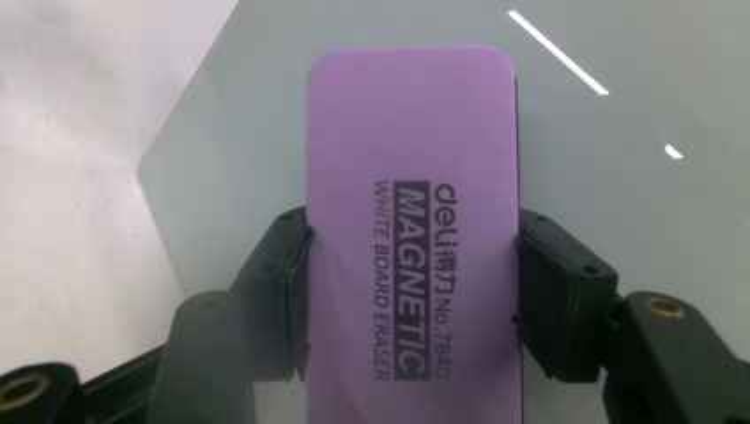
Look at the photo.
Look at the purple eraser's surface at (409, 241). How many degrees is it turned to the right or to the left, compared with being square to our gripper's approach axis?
7° to the left
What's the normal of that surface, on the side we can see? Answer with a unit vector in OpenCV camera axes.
[-0.11, -0.01, -0.99]
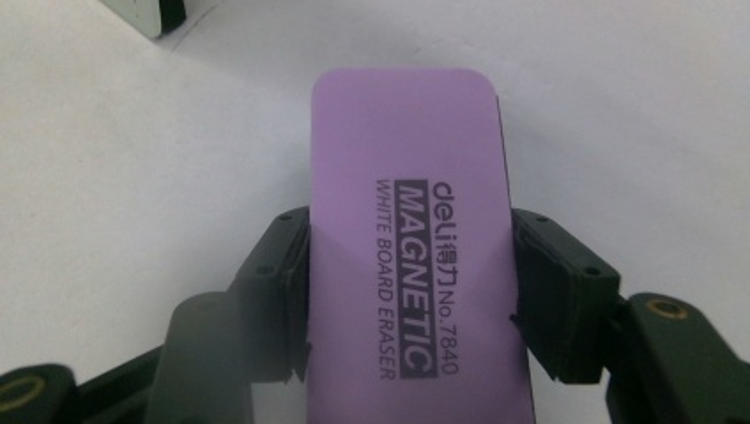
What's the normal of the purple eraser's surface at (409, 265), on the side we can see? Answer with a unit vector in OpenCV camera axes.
[0.01, -0.19, -0.98]
